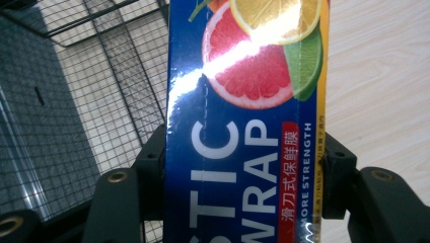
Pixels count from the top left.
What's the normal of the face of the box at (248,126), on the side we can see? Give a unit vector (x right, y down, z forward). [-0.08, 0.00, -1.00]
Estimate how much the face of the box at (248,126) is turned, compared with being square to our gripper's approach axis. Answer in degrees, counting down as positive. -17
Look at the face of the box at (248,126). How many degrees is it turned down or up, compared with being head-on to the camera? Down by 1 deg
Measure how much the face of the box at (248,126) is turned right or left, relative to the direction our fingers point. Left by 5 deg
